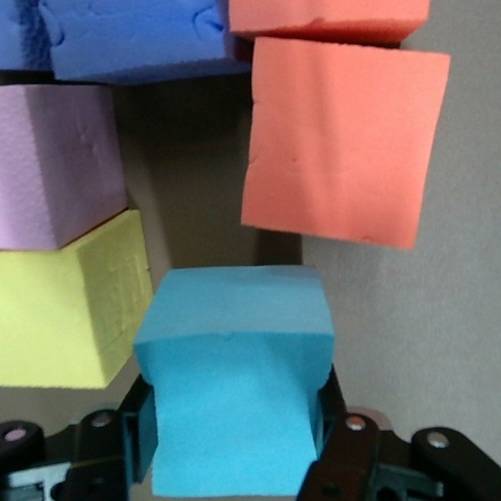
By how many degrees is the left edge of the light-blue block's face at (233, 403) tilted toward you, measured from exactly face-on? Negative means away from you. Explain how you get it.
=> Normal (right, down, forward): x=-0.05, y=0.32, z=-0.95
Result: -6
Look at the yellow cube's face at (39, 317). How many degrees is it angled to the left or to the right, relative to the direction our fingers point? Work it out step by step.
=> Normal (right, down, forward): x=-0.16, y=0.35, z=-0.92
Fingers: x=0.04, y=-0.13, z=0.99
Result: To the left by 7°.
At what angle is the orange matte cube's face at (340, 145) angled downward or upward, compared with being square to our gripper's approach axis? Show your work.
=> Normal (right, down, forward): x=-0.17, y=0.32, z=-0.93
Fingers: x=0.04, y=-0.13, z=0.99
Result: Downward by 11°.
